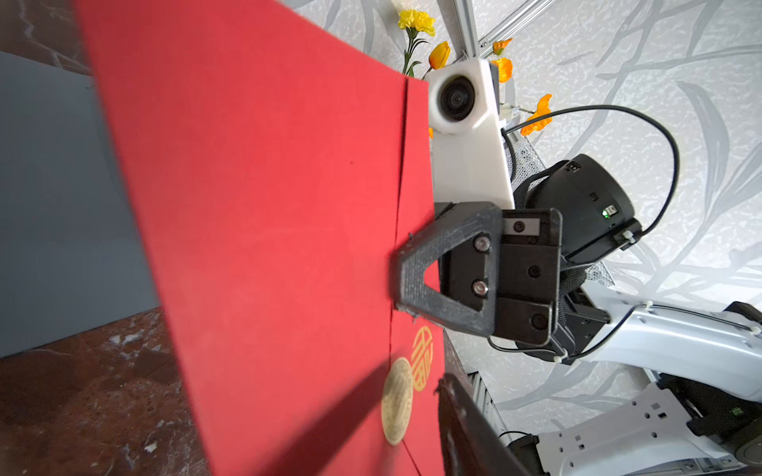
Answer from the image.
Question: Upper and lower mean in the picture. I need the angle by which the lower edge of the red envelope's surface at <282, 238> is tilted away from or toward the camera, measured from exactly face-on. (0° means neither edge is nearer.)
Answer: 5° away from the camera

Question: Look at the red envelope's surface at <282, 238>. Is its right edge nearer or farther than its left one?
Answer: Farther

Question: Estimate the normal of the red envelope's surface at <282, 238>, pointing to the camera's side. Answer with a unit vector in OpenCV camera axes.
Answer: [0.83, 0.07, -0.55]

